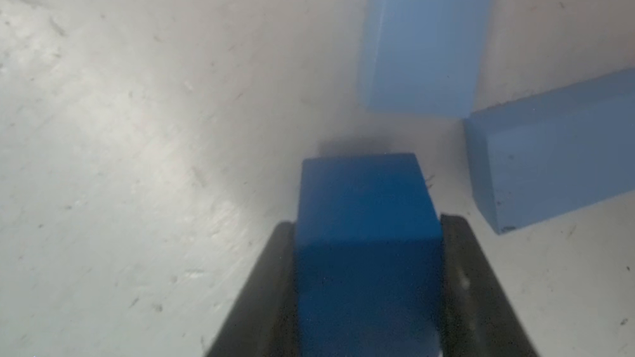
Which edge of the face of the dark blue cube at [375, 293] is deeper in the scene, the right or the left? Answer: Right
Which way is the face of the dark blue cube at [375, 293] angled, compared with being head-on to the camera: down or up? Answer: Down
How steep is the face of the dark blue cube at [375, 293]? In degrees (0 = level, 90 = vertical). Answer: 10°
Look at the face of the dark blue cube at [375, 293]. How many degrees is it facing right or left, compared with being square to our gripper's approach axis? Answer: 5° right
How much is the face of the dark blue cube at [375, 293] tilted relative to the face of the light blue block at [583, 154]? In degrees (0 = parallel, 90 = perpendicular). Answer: 6°
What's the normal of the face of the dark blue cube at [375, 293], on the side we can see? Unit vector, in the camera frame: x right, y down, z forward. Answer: x=0.07, y=0.44, z=-0.90
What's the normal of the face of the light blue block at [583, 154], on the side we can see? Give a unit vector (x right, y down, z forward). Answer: x=0.14, y=0.50, z=-0.86
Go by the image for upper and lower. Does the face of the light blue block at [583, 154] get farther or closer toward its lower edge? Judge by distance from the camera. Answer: Farther
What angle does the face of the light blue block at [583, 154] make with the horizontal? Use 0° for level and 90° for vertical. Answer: 4°
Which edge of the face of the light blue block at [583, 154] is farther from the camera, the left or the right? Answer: Right
